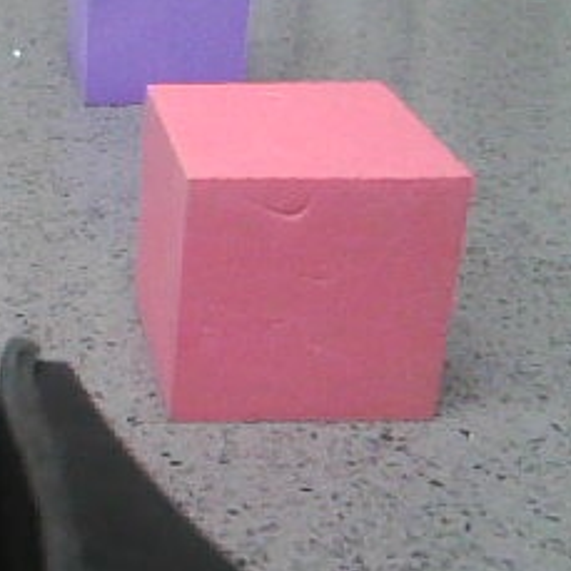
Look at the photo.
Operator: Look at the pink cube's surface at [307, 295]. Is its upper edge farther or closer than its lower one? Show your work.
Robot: Normal (right, down, forward): x=0.21, y=0.48, z=-0.85
Result: Closer.
